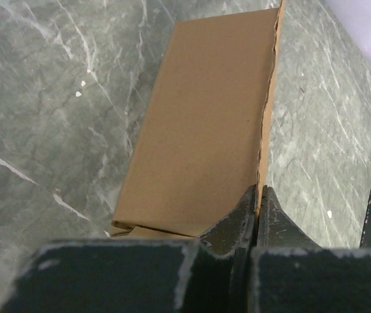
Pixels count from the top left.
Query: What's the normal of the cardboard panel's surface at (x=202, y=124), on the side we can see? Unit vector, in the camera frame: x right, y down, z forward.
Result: [-0.47, -0.43, -0.77]
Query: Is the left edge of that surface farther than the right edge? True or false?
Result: True
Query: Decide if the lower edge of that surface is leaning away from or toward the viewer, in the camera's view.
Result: Toward
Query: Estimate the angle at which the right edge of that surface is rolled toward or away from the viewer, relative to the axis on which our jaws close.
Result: 13° toward
